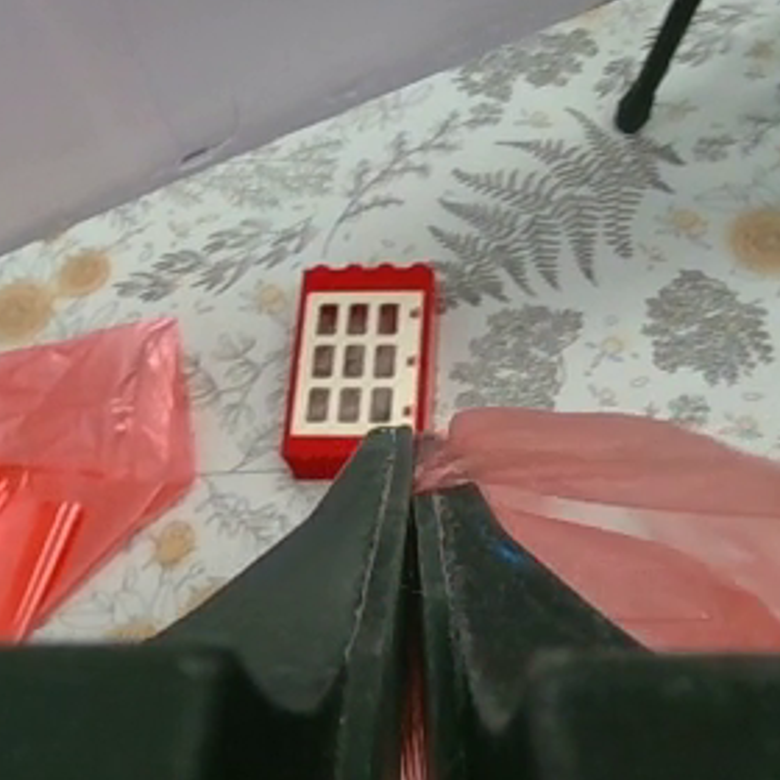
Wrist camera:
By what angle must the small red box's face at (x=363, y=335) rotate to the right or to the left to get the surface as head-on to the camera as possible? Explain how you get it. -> Normal (right, down, forward): x=-0.15, y=-0.43, z=-0.89
Result: turn it right by 11 degrees
